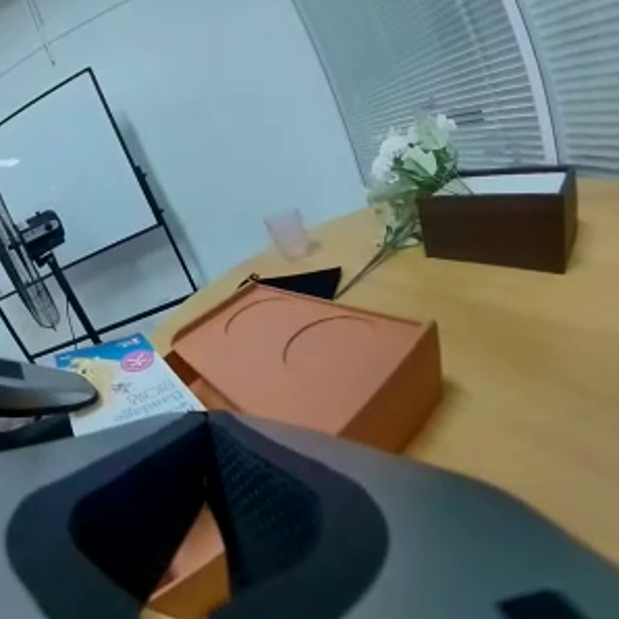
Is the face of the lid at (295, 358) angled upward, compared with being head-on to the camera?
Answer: Yes
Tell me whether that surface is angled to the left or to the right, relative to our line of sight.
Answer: Left
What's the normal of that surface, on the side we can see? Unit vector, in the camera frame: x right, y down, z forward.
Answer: [-0.29, -0.81, -0.51]
